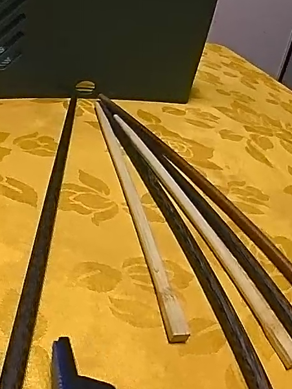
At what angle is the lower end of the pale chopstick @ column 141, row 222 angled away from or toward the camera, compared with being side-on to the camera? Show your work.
Ends: lower column 179, row 343; upper column 95, row 104
Axis, upper to lower (right, down, forward): [0.25, 0.61, -0.75]
Result: 51° toward
